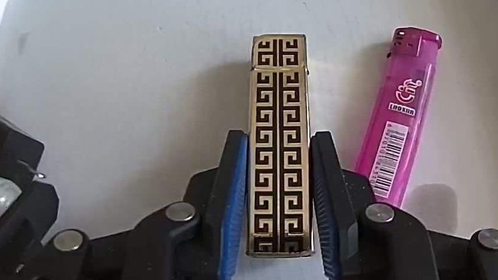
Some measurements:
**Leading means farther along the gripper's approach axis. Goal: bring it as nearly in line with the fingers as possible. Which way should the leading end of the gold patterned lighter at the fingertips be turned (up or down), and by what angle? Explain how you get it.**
Ends: upper 278,34; lower 276,256
Axis, lower to upper (right, down, forward): x=0.04, y=-0.95, z=0.31
Fingers: x=0.06, y=-0.49, z=0.87
Result: Turn it down by 42°.

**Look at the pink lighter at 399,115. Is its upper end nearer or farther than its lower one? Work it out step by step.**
Ends: upper 420,28; lower 372,200
Axis, lower to upper (right, down, forward): x=0.40, y=-0.90, z=0.19
Result: Farther.

